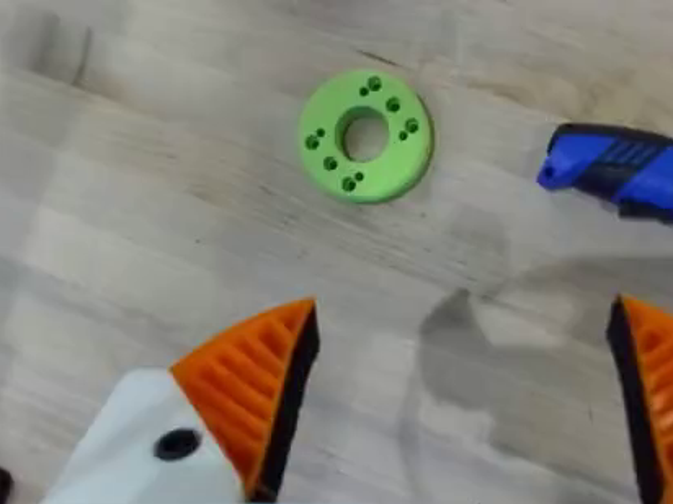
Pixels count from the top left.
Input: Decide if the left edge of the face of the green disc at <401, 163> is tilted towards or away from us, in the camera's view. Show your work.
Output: Normal (right, down, forward): (-0.29, -0.04, -0.96)
Result: away
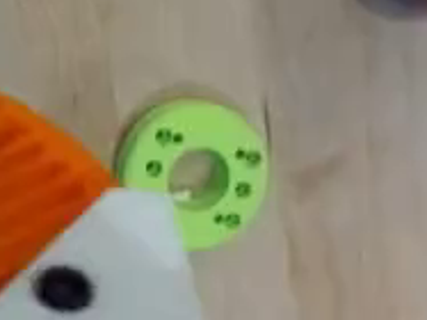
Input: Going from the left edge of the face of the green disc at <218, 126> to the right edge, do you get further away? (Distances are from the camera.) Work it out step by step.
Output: Normal (right, down, forward): (0.45, 0.26, -0.86)
Result: yes
